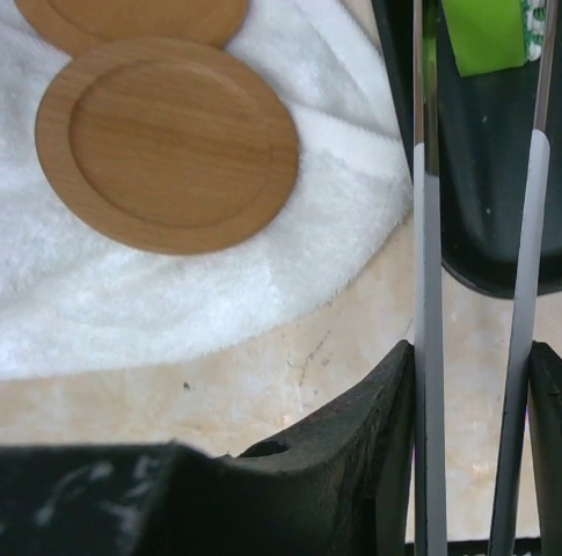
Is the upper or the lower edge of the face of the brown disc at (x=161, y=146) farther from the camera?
upper
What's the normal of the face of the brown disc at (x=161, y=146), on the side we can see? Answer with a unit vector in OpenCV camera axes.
x=0.06, y=-0.10, z=-0.99
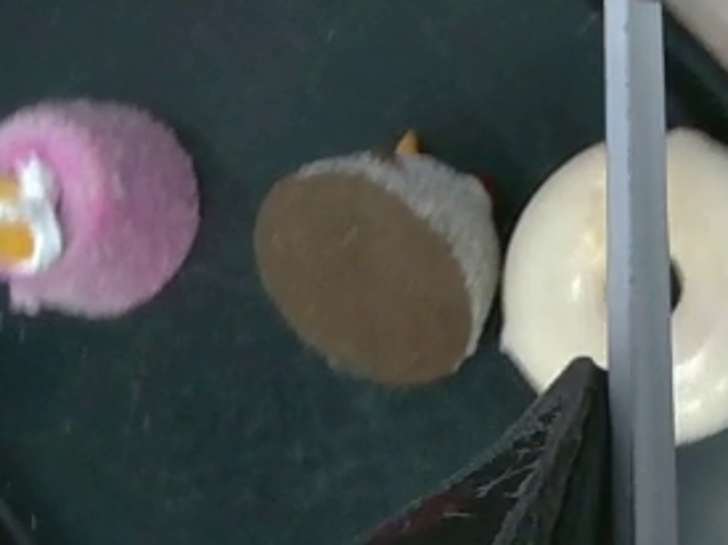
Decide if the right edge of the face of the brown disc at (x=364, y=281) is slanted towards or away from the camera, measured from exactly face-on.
towards
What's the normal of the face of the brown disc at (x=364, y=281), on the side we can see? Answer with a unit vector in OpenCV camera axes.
x=-0.57, y=0.43, z=-0.70
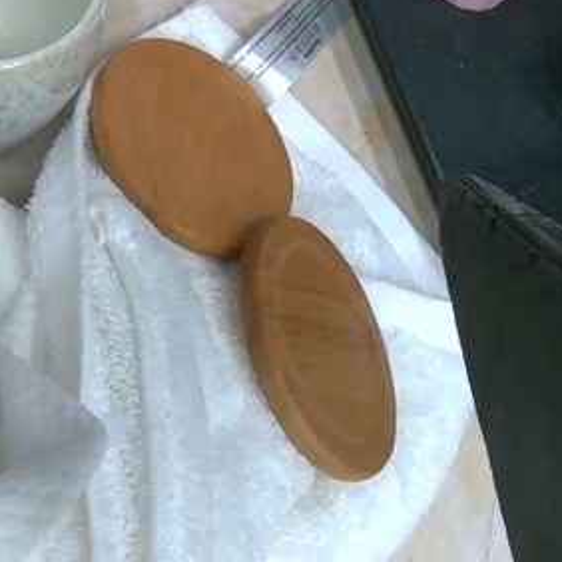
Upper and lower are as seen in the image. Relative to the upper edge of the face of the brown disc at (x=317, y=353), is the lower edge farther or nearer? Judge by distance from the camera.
nearer
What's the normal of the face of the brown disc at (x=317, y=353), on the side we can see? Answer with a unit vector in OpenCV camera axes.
x=0.82, y=-0.32, z=-0.48
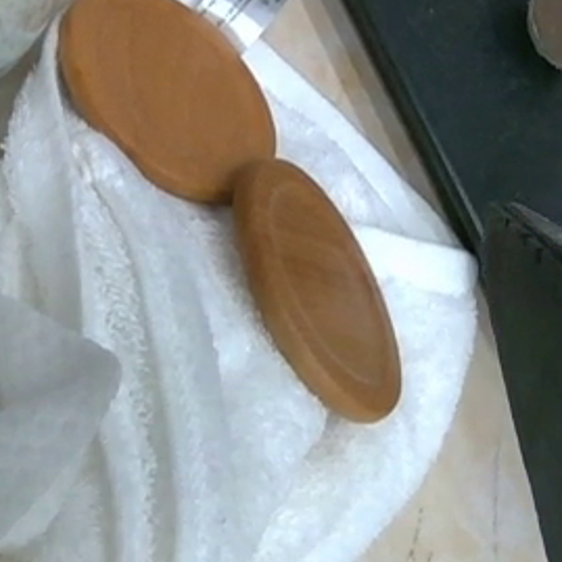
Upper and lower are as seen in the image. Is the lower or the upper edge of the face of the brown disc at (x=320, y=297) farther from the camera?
upper
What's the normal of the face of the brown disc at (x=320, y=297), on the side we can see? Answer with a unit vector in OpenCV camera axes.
x=0.83, y=-0.40, z=-0.39
